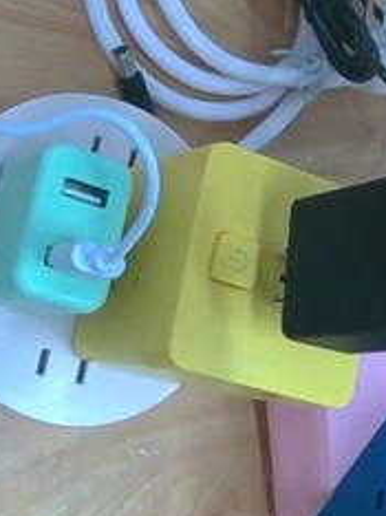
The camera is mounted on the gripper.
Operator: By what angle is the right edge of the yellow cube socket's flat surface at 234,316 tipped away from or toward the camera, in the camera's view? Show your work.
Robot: Normal (right, down, forward): (0.49, -0.04, -0.87)
Result: 32° away
